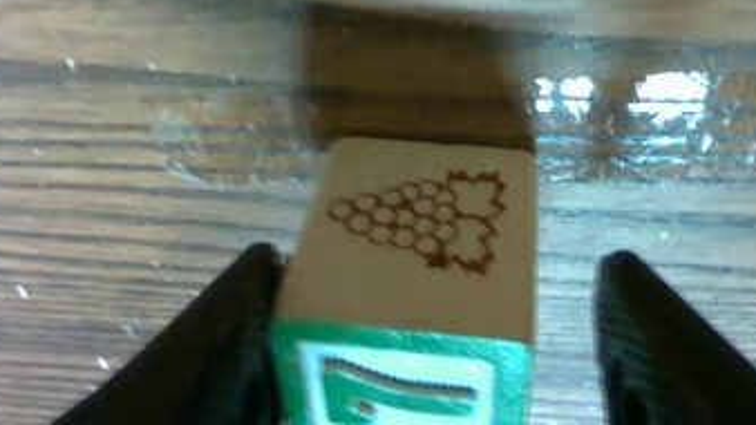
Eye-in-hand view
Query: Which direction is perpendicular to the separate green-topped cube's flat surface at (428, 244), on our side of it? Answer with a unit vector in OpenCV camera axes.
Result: [-0.06, -0.66, -0.75]
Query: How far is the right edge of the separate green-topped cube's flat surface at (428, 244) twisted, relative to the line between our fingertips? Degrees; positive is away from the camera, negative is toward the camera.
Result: 0
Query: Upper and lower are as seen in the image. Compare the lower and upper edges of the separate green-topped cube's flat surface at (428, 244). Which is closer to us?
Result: Lower
